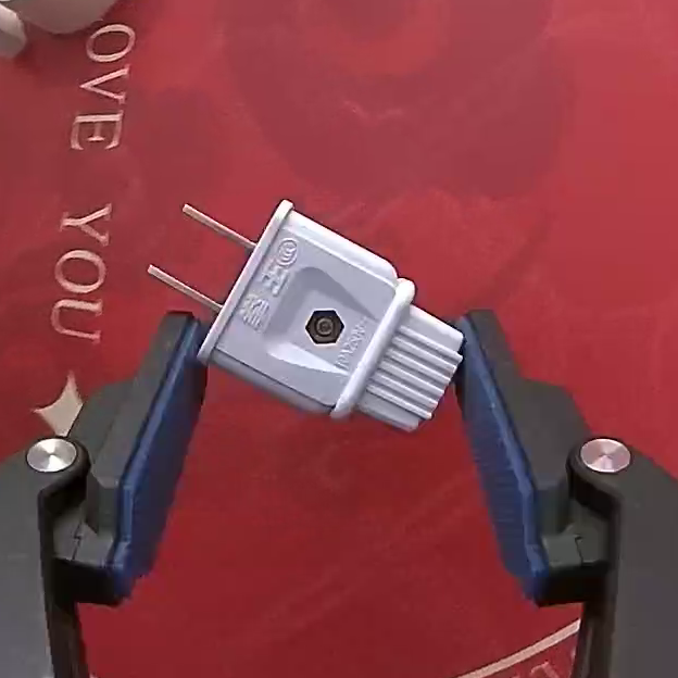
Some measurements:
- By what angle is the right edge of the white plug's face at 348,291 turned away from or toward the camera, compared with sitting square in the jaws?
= 4 deg away from the camera.
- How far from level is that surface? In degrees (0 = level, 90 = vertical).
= 22 deg.
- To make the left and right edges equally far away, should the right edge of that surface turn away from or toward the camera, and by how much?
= Turn it 6 deg toward the camera.
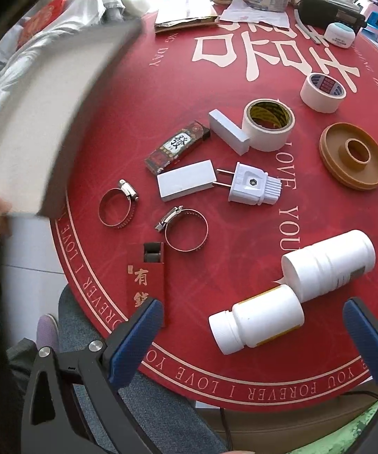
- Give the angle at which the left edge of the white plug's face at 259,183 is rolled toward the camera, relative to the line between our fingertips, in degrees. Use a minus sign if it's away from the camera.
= 14
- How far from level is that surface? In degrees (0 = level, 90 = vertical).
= 7 deg.
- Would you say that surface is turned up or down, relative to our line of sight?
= Up.
